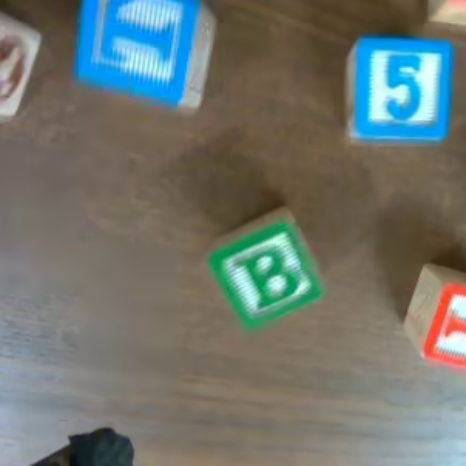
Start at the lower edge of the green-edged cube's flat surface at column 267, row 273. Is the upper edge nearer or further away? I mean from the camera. Nearer.
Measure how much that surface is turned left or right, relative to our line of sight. 4 deg left.
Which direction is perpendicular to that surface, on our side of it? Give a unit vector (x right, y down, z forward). (-0.12, 0.16, -0.98)
